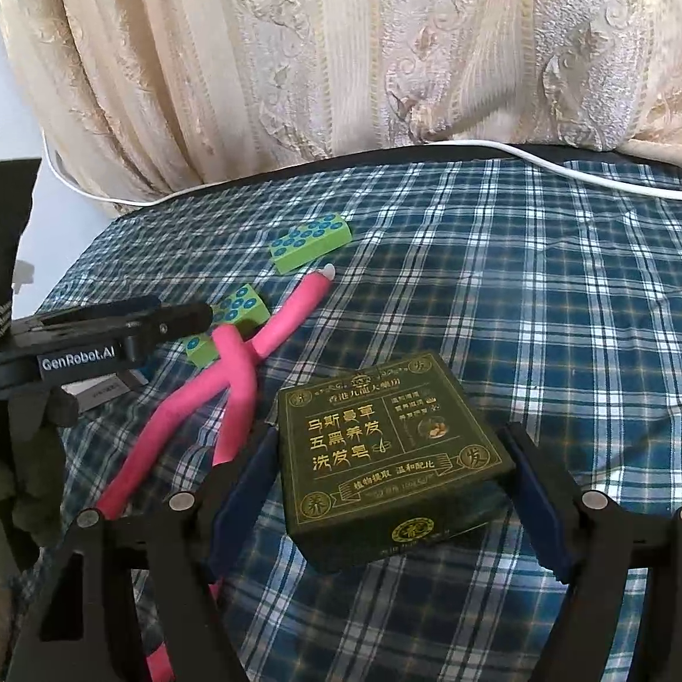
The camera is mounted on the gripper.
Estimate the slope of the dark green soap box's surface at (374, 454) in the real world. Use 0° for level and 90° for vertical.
14 degrees
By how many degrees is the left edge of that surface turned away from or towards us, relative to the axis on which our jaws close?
Away by 7 degrees
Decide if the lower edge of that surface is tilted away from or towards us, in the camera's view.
Towards
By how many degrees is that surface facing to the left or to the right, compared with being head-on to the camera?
Left by 11 degrees
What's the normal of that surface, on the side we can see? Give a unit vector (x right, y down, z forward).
x=-0.20, y=-0.81, z=-0.56
